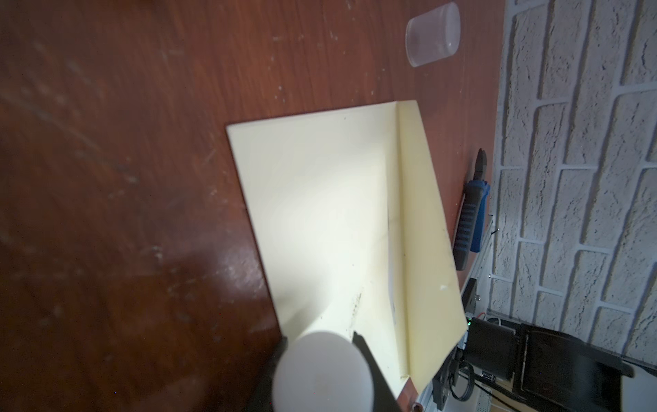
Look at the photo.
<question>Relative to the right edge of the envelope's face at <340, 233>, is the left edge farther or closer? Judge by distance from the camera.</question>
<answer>closer</answer>
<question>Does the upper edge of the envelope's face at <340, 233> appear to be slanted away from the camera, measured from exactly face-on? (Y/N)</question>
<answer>N</answer>
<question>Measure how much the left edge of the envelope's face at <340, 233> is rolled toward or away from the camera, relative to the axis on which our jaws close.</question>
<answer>toward the camera by 45°</answer>
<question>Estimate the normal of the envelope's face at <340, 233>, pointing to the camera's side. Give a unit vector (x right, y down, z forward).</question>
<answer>(0.74, 0.09, -0.67)</answer>
